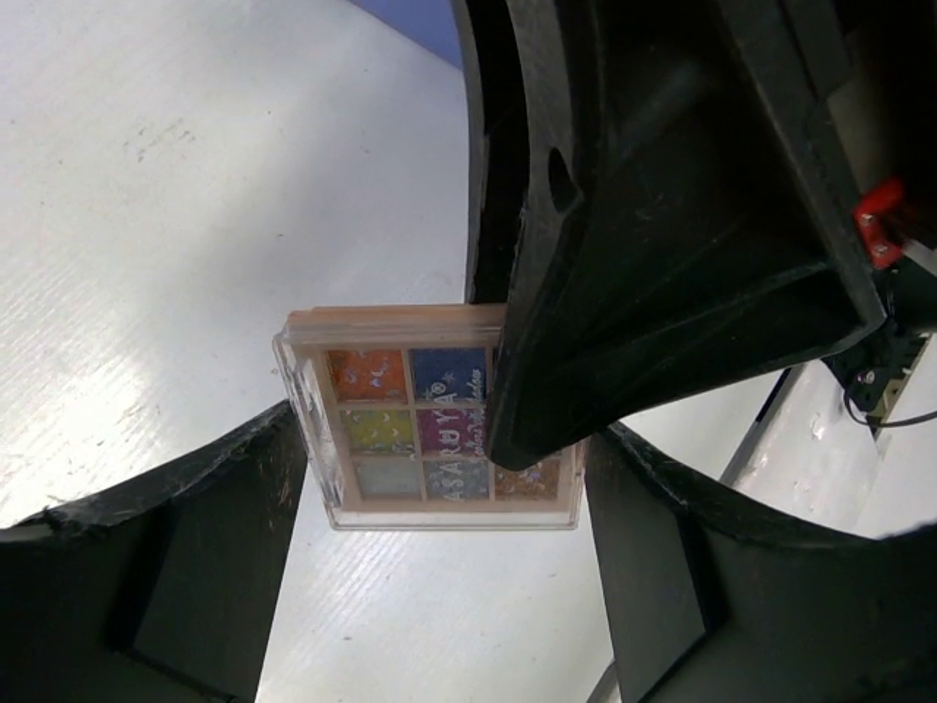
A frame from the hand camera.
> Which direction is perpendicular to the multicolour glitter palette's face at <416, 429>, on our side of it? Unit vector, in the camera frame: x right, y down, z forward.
(0.00, 0.54, -0.84)
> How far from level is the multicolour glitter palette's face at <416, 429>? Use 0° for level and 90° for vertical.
39°
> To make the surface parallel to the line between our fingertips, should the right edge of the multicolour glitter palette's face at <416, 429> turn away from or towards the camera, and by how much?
0°
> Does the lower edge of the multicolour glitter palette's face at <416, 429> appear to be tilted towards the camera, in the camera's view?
No
